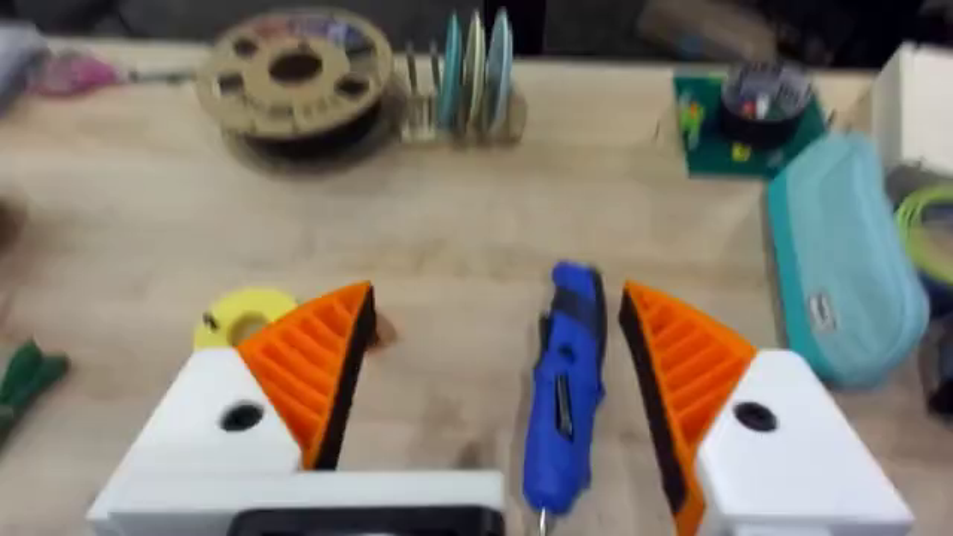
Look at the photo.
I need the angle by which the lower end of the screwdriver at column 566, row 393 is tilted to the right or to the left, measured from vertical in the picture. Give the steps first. Ends: lower column 547, row 535; upper column 584, row 264
Result: left by 8°
